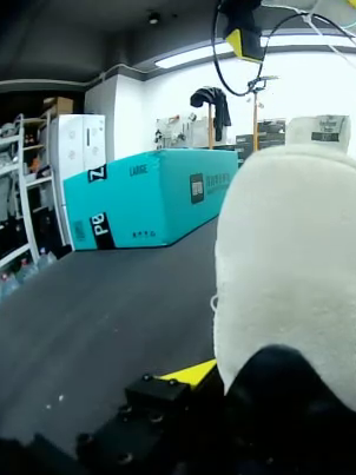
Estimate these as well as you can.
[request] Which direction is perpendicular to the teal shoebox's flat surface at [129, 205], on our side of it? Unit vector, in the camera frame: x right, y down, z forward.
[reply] (-0.47, 0.32, -0.82)
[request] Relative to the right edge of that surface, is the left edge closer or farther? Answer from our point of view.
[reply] Farther
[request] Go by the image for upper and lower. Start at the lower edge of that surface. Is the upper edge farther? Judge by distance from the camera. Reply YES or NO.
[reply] NO
